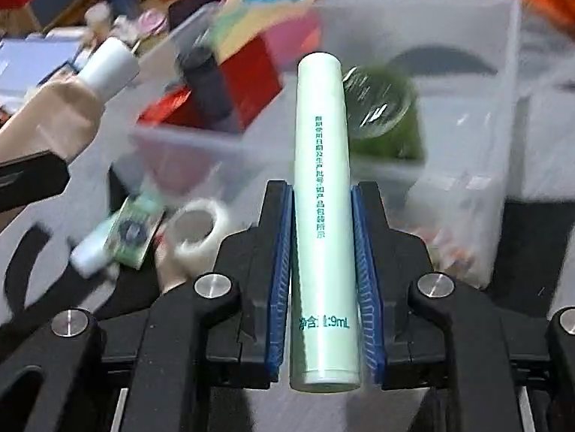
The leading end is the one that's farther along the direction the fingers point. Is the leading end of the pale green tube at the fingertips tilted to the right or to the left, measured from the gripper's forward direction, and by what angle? 0 degrees
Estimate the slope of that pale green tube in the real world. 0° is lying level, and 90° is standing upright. 6 degrees
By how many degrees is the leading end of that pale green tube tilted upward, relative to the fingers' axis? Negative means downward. 28
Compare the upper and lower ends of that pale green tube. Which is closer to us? the lower end
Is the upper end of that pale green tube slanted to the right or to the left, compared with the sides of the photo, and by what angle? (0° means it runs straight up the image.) to the left by 1 degree
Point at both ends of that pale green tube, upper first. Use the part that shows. (x=320, y=52) and (x=326, y=392)
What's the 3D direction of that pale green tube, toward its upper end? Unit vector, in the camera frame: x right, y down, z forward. x=0.03, y=-0.85, z=0.52
